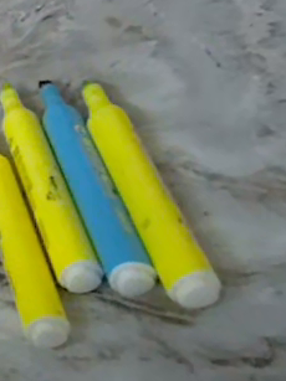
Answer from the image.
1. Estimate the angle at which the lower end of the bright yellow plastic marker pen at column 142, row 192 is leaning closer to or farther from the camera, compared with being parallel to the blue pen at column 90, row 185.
0 deg
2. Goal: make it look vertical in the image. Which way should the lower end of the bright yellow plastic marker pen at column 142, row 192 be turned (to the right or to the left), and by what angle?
Turn it to the left by 28 deg
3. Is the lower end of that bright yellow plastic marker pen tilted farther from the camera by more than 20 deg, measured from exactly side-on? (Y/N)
N
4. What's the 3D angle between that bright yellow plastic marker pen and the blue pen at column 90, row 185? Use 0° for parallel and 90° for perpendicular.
0 deg
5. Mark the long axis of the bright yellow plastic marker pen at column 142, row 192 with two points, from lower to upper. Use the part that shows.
column 203, row 307 and column 86, row 84
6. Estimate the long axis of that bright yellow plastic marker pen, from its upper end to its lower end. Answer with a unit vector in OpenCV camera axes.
x=0.30, y=0.68, z=-0.67
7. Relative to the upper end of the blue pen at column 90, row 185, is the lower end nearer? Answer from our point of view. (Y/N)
Y
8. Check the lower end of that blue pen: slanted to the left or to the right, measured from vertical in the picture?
To the right
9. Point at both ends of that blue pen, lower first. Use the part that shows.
column 141, row 295 and column 42, row 82
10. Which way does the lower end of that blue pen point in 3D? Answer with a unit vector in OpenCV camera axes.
x=0.30, y=0.68, z=-0.67
